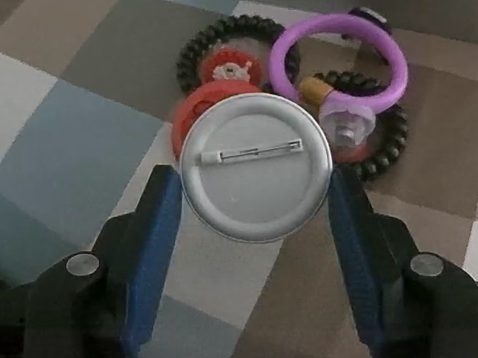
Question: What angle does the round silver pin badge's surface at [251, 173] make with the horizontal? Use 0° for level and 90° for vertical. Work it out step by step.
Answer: Normal (right, down, forward): (-0.13, 0.00, -0.99)
Up: (-0.13, -0.39, -0.91)
Result: 23°

